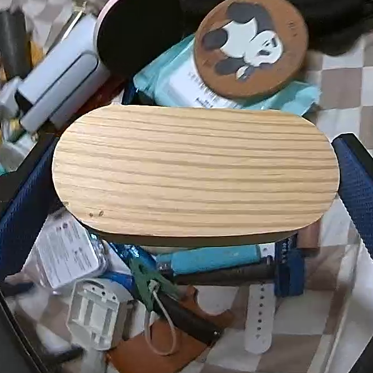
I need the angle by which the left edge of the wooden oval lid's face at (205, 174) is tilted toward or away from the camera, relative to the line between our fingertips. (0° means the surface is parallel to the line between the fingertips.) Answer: toward by 5°
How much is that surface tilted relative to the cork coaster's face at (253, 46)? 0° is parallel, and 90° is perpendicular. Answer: 29°
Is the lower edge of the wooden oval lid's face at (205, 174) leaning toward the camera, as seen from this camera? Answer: yes
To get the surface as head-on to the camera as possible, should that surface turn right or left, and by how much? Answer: turn it left by 7°
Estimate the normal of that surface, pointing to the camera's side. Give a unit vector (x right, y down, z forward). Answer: [0.06, -0.30, -0.95]
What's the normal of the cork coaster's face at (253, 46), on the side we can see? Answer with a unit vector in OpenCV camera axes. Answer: [-0.38, -0.07, -0.92]
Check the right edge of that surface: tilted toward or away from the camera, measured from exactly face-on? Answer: toward
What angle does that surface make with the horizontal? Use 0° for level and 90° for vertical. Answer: 6°
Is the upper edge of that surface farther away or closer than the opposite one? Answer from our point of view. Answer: farther away
